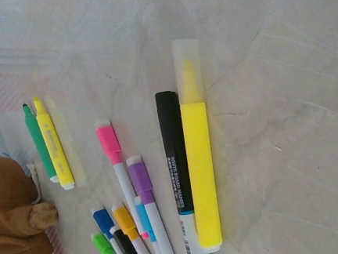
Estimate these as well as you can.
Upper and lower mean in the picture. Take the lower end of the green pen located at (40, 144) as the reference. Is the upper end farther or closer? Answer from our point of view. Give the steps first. Ends: upper (23, 103); lower (55, 182)
Axis, lower to upper (right, down, forward): (-0.38, -0.84, 0.38)
Result: Farther.
